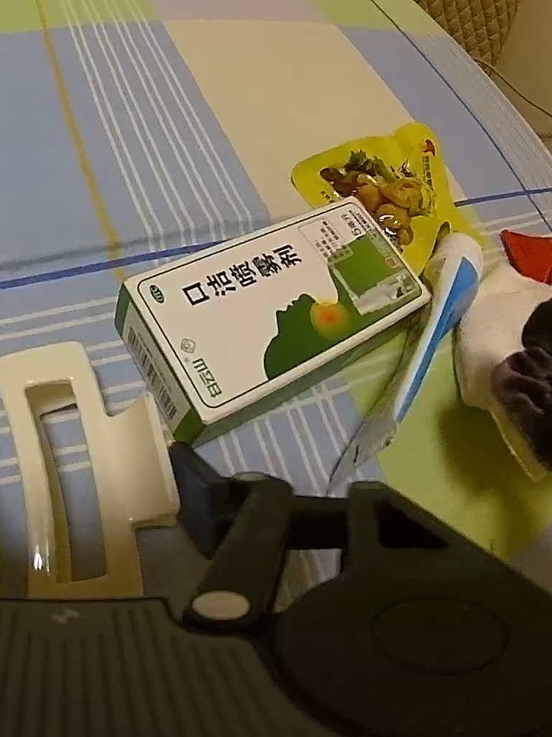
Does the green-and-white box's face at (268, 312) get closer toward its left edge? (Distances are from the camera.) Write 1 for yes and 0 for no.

1

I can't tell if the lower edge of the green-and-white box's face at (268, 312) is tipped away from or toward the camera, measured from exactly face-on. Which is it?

toward

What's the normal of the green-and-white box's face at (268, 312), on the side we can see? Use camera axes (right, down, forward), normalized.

x=0.36, y=-0.39, z=-0.85

